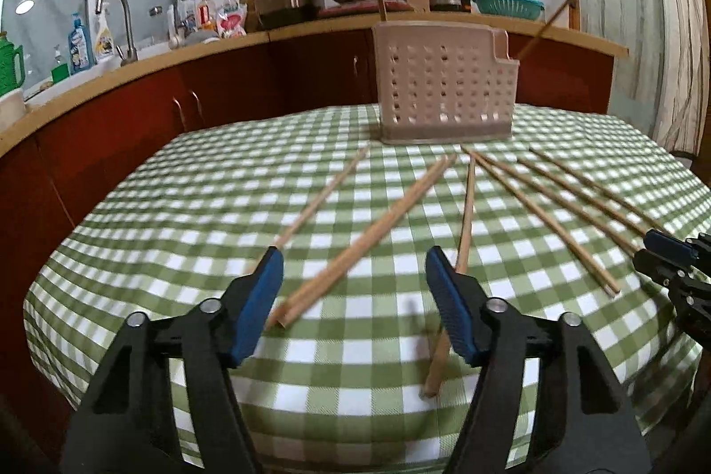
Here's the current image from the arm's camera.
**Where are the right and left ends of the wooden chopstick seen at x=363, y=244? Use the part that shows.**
x=454, y=153 and x=268, y=329

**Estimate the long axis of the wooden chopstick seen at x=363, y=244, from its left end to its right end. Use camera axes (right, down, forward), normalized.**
(0.62, -0.55, 0.56)

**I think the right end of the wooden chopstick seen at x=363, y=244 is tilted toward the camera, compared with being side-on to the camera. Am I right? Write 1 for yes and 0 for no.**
0

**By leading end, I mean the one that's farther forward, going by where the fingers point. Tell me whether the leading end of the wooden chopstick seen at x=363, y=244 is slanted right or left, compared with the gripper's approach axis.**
Right.

